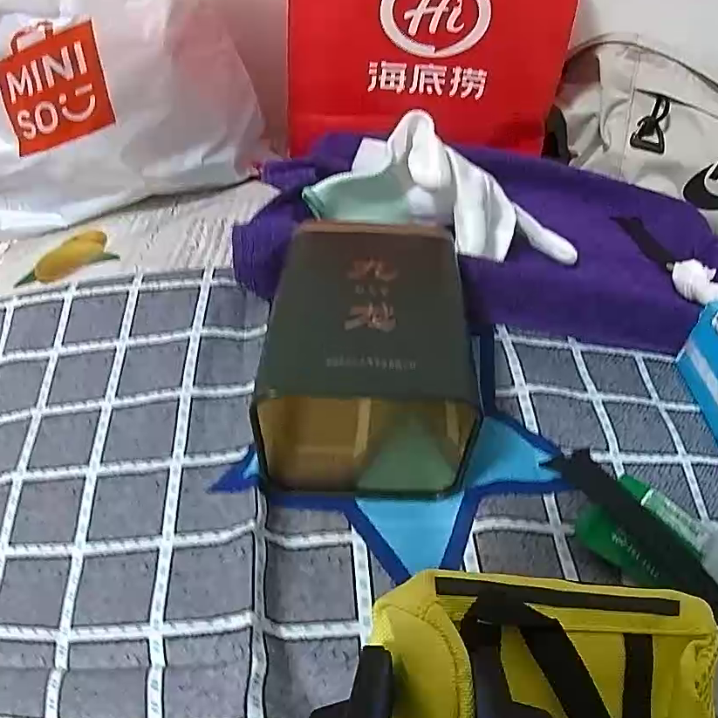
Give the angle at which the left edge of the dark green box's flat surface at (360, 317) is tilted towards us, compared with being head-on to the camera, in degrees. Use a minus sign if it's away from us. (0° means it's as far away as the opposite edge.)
4

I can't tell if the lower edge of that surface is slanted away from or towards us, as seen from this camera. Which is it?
towards us

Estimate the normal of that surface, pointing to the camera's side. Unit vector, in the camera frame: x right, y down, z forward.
(0.04, -0.72, -0.69)

